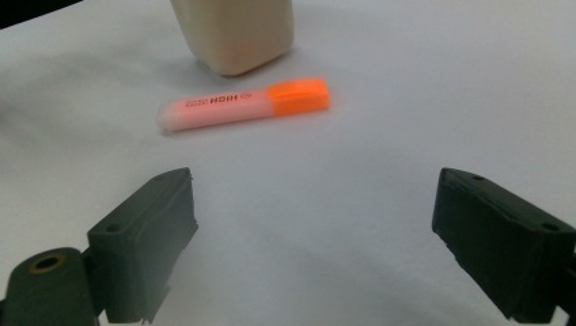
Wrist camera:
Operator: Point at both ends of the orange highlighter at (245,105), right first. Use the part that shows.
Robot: (328,92) and (157,120)
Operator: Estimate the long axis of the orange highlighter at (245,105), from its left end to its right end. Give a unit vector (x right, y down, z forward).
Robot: x=0.99, y=-0.16, z=0.00
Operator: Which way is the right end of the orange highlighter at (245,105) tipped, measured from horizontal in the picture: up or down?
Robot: Up
